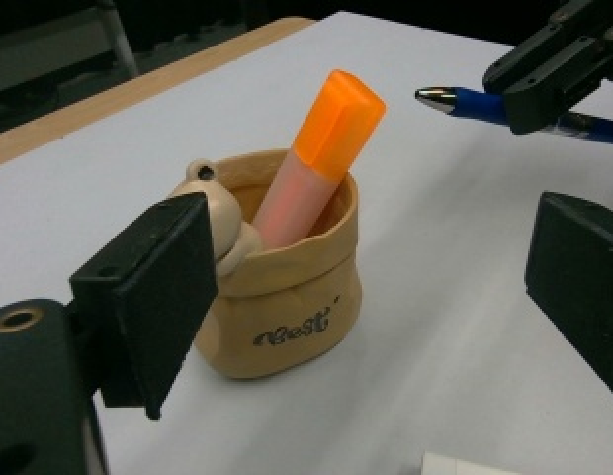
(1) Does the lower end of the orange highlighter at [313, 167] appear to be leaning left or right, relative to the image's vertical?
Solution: Left.
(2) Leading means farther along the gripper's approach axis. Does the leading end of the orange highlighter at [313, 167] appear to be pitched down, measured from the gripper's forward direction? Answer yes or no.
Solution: Yes.
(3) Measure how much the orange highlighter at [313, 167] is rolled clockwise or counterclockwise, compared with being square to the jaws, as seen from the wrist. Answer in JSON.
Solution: {"direction": "clockwise", "degrees": 31}
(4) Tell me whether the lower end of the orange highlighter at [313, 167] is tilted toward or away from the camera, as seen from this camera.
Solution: Away.
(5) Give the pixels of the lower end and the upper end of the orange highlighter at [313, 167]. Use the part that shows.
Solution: [266, 248] and [363, 82]
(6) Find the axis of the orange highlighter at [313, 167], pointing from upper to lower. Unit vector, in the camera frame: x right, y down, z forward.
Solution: (-0.46, 0.71, 0.53)
